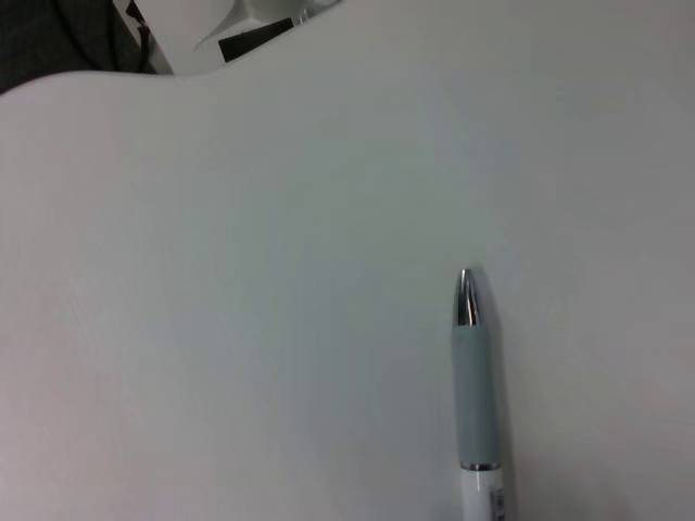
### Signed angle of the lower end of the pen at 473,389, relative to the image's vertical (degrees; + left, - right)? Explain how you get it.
Ends: lower 483,520; upper 465,269
Result: -4

